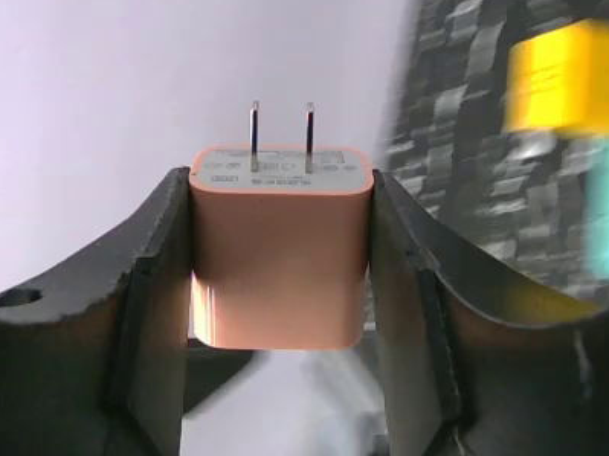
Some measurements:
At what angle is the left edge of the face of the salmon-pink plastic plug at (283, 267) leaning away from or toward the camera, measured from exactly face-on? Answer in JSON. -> {"direction": "none", "degrees": 0}
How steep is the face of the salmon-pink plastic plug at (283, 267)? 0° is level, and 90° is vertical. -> 75 degrees
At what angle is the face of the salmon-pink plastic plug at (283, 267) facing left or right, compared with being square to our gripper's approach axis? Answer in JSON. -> {"direction": "right", "degrees": 1}
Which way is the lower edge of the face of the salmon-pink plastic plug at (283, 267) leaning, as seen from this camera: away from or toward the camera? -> away
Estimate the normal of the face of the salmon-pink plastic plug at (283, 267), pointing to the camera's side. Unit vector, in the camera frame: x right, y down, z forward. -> x=0.03, y=0.50, z=-0.86
